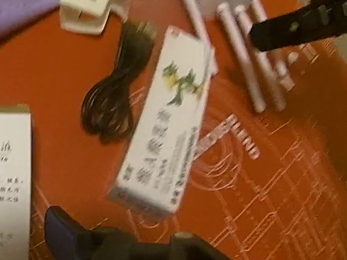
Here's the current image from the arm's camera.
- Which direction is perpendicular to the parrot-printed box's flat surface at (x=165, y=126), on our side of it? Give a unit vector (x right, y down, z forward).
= (0.43, -0.42, -0.80)
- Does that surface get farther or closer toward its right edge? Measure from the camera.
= farther
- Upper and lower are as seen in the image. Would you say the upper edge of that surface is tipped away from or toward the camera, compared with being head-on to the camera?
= away
